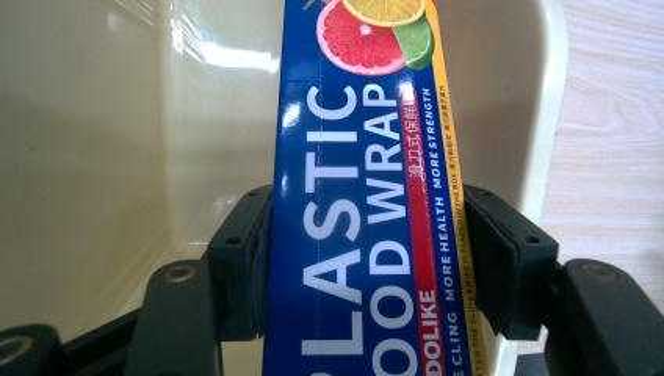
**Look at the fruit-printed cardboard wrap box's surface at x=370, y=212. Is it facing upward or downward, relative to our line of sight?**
up

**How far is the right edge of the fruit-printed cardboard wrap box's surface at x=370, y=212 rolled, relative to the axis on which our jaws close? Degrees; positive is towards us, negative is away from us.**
-3

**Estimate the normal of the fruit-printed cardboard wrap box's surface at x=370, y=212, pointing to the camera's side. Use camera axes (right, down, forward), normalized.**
[0.06, -0.29, -0.96]

